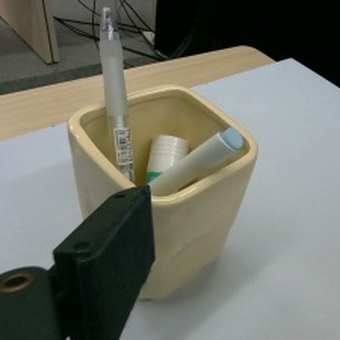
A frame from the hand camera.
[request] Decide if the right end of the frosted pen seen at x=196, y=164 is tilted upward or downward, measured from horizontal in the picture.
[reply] up
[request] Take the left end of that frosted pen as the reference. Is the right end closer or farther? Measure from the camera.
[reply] closer
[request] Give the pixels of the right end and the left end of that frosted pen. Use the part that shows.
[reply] x=239, y=134 and x=152, y=194
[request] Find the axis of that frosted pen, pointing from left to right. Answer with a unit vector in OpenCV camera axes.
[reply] x=0.55, y=-0.41, z=-0.73
